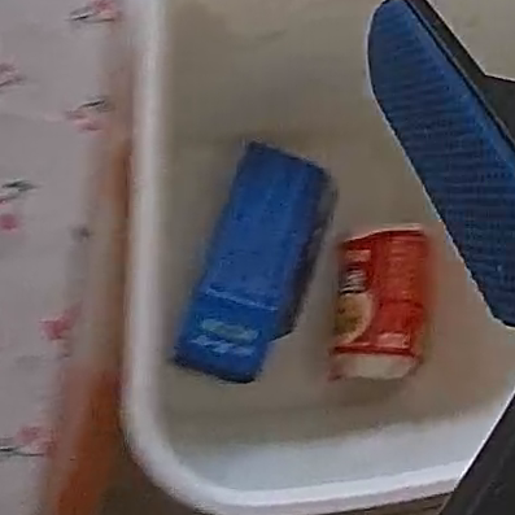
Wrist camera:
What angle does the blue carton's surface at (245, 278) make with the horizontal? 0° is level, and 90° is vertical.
3 degrees
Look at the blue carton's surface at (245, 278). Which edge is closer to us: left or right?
the left edge
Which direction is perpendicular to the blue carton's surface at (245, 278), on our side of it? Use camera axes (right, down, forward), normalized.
[0.20, -0.13, -0.97]
